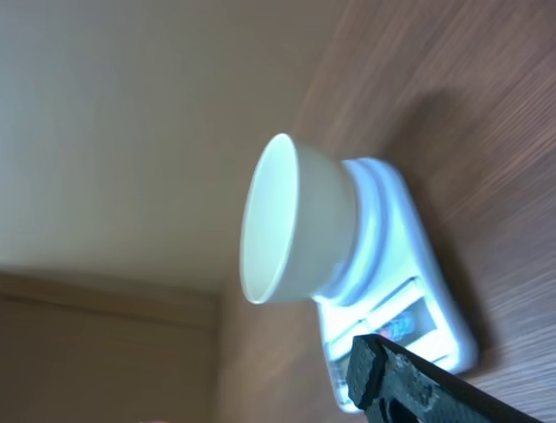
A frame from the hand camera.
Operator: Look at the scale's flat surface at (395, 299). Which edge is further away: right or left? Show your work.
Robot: Normal (right, down, forward): x=-0.93, y=-0.09, z=-0.35
Result: The left edge
